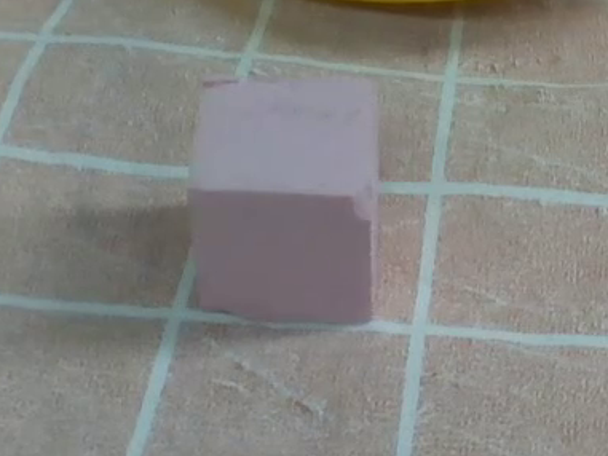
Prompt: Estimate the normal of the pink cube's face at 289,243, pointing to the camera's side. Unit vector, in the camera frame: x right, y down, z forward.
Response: [-0.11, 0.68, -0.72]

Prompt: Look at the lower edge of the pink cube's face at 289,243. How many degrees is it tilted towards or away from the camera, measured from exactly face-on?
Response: Away by 44 degrees.

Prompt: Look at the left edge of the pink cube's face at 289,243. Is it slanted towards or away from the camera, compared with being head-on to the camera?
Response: Away.

